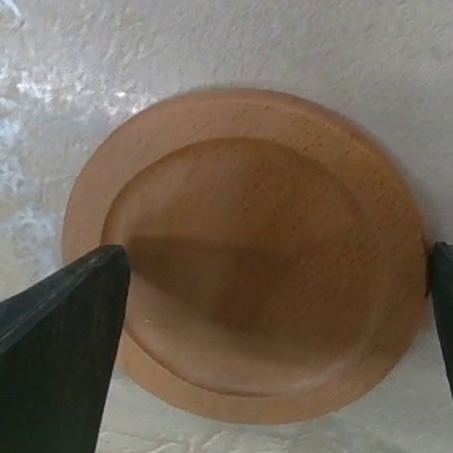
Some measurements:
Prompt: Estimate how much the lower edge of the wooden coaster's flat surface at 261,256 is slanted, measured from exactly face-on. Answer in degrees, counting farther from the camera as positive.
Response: 26

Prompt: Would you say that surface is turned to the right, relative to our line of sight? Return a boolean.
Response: false

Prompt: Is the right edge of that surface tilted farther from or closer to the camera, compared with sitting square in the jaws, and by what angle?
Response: closer to the camera by 8°

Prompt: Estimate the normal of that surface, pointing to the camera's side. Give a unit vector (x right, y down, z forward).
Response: [-0.22, 0.39, -0.89]

